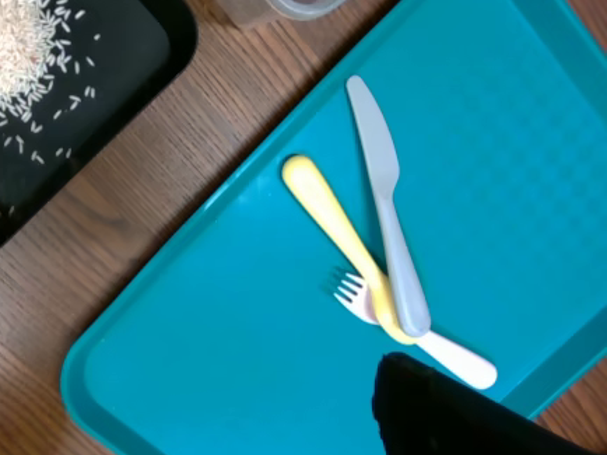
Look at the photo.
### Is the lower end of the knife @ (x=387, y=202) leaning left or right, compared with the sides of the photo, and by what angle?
right by 11°

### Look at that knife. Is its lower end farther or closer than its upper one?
farther

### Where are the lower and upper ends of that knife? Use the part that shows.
(x=414, y=337) and (x=361, y=73)

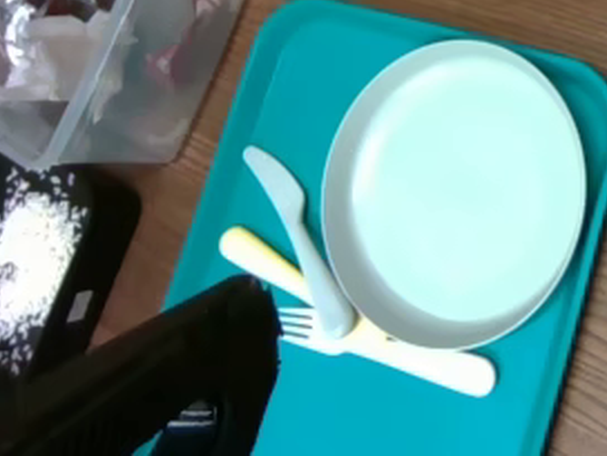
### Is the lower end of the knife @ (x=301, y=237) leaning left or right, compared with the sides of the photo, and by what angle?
right by 23°

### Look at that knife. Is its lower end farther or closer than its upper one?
closer

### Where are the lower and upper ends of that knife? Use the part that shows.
(x=343, y=335) and (x=260, y=141)

